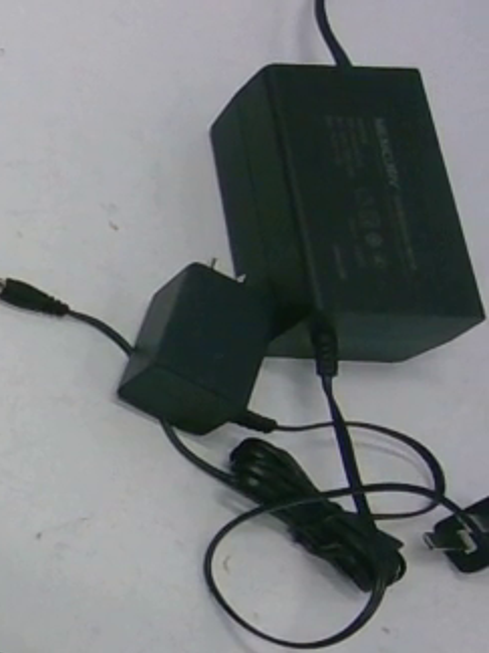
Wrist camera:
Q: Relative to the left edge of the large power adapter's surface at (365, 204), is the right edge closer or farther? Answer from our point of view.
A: farther
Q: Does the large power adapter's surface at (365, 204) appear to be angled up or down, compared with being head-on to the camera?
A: up
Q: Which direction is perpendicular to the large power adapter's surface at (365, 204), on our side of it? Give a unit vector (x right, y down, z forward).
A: x=0.51, y=-0.43, z=-0.74
